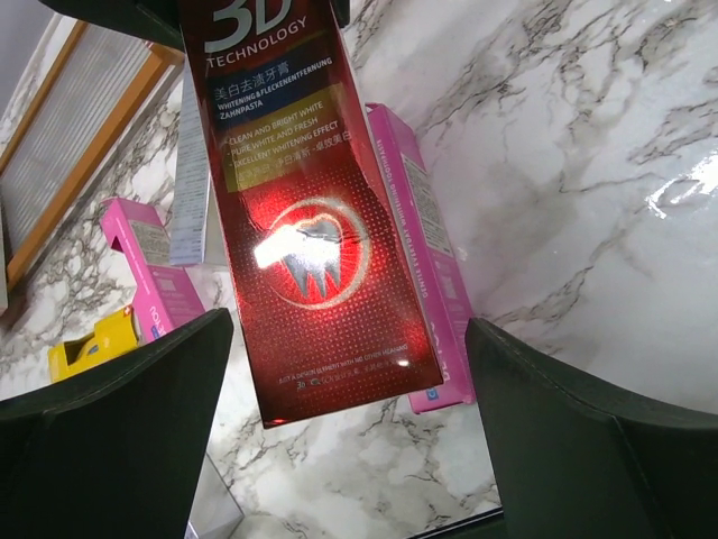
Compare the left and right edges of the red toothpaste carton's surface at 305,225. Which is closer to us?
right
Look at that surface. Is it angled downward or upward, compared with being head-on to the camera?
up
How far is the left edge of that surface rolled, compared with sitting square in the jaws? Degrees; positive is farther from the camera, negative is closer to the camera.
11
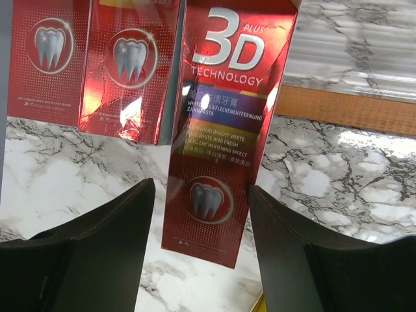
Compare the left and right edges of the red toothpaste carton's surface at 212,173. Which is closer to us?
right
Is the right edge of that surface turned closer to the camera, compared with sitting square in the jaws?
yep
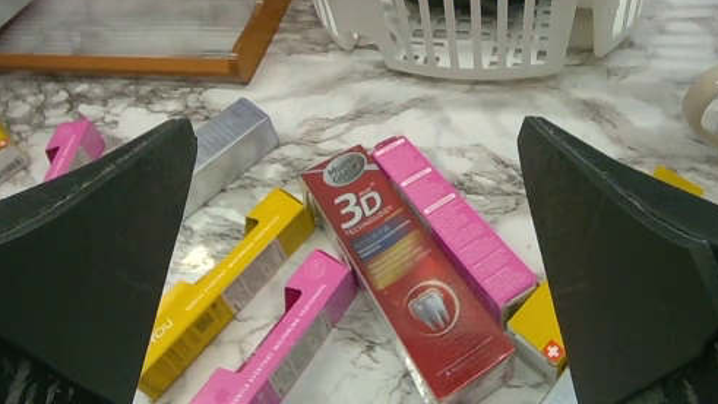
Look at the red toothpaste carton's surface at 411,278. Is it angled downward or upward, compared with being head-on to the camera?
up
